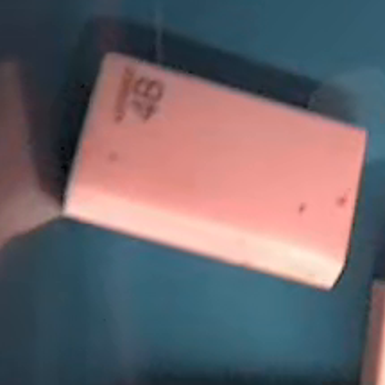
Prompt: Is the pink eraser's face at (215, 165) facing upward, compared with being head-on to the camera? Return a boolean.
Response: True

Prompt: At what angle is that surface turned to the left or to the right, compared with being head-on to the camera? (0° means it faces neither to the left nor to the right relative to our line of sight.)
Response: To the right by 7°.

